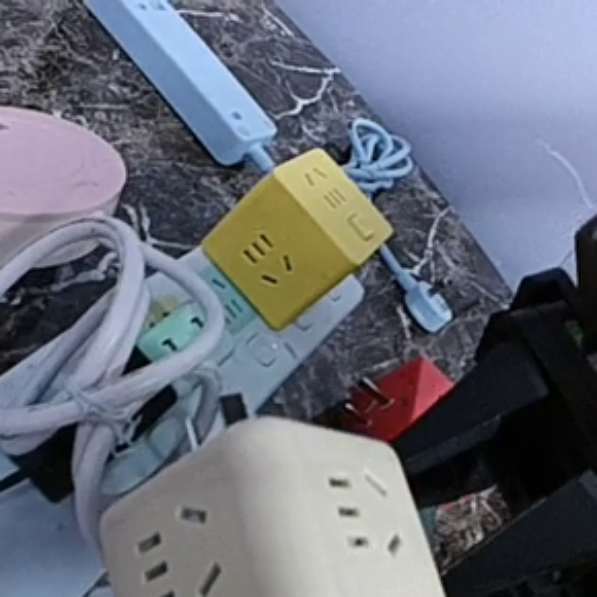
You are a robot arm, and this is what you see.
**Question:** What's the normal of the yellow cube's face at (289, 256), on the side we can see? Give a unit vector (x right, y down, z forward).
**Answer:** [-0.34, 0.36, -0.87]

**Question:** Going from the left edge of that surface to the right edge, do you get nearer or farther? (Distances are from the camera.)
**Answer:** Nearer

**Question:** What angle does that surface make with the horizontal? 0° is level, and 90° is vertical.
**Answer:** 85°

